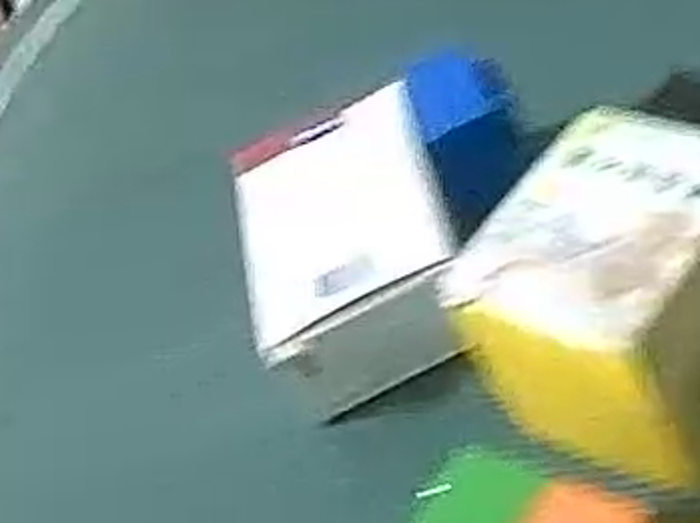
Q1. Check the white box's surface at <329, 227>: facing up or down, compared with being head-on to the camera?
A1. up

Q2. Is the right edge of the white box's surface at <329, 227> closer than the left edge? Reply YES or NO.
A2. YES

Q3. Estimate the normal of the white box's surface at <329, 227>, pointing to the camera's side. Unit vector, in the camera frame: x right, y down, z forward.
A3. (-0.43, -0.67, -0.60)

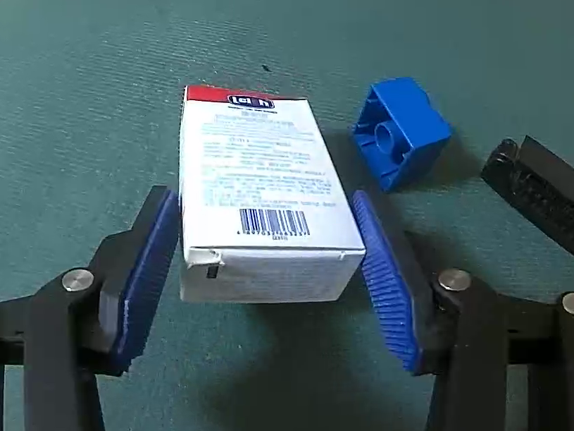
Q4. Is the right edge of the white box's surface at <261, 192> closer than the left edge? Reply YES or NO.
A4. NO

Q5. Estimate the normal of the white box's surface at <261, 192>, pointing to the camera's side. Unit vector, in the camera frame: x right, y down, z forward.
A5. (0.18, -0.63, -0.75)

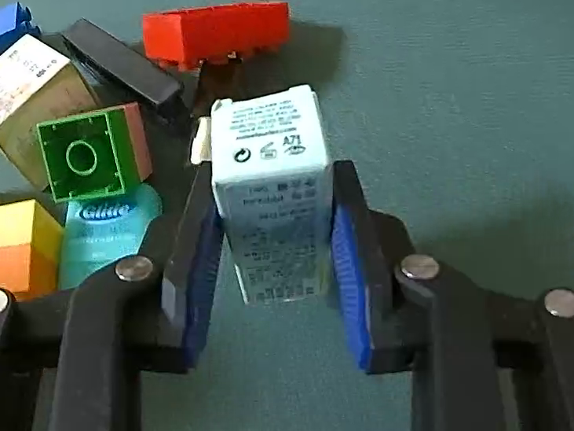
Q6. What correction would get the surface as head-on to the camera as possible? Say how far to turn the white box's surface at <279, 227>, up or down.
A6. turn it 52 degrees up

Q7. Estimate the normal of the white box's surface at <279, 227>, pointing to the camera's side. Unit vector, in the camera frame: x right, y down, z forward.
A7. (0.09, 0.77, -0.63)

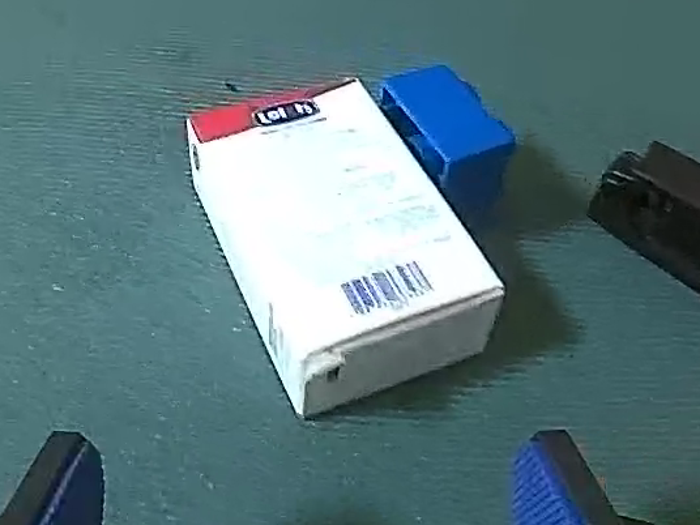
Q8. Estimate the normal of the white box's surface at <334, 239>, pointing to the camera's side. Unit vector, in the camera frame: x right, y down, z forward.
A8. (0.05, -0.62, -0.78)

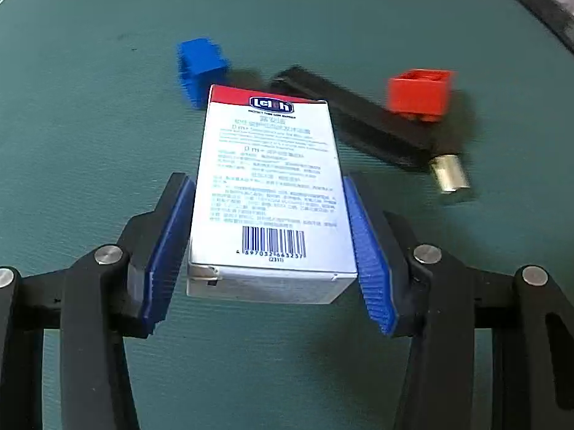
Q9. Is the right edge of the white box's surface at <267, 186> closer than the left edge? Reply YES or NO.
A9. NO

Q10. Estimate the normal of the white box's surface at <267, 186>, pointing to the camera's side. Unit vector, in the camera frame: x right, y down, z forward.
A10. (0.27, -0.51, -0.81)

